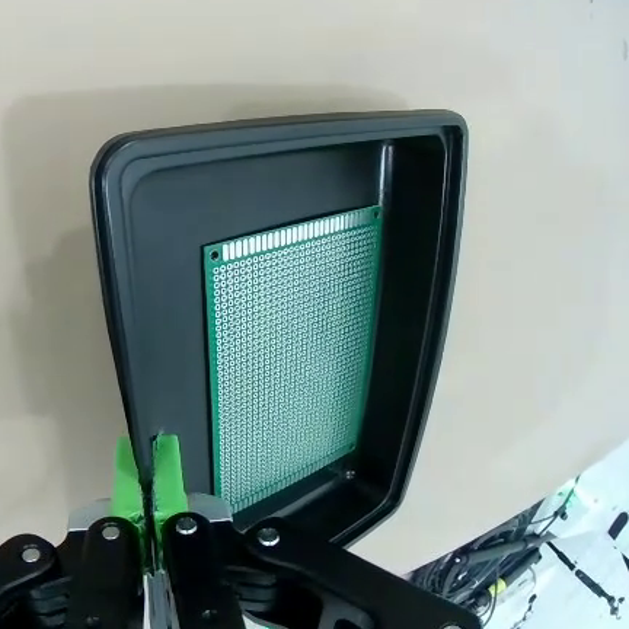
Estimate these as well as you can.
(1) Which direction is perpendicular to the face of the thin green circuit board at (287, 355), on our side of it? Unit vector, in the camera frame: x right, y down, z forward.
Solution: (0.66, 0.36, -0.66)
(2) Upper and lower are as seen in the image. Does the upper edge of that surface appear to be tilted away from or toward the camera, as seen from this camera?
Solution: Toward the camera
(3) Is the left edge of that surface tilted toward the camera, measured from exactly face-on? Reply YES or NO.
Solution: YES
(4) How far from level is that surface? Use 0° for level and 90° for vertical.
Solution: 10°
